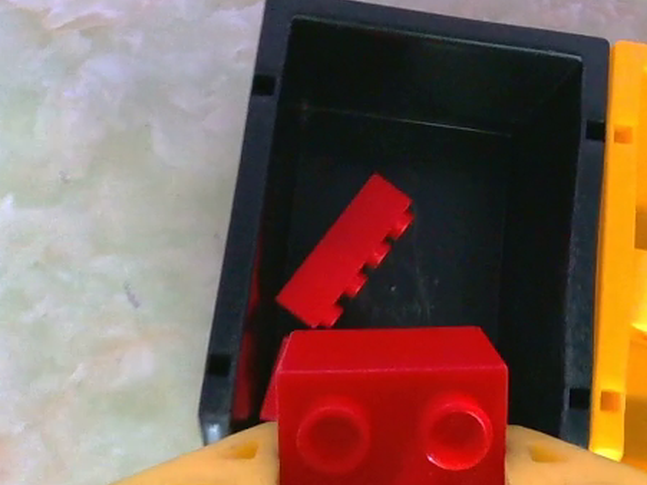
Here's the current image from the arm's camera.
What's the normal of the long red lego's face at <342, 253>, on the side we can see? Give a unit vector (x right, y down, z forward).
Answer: (0.00, -0.14, -0.99)
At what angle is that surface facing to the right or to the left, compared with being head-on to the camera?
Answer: 2 deg right
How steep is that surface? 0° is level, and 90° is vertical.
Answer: 1 deg
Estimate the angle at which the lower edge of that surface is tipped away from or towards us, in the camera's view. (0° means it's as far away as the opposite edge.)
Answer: 7 deg towards
